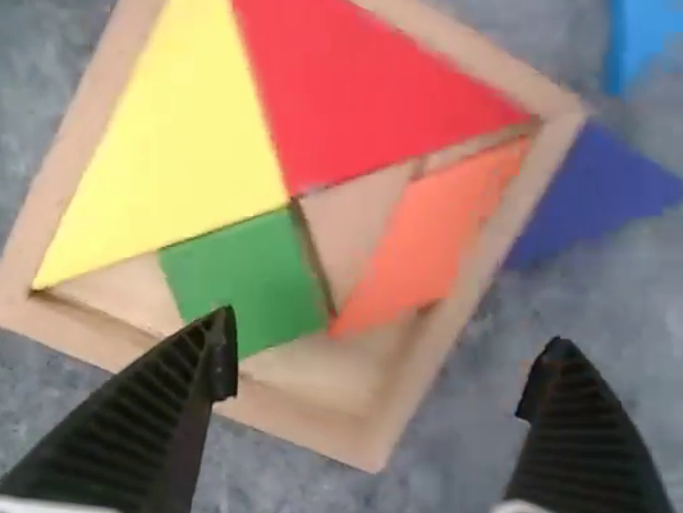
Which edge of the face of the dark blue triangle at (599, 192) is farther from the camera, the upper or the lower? the lower edge
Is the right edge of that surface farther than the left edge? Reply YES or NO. YES
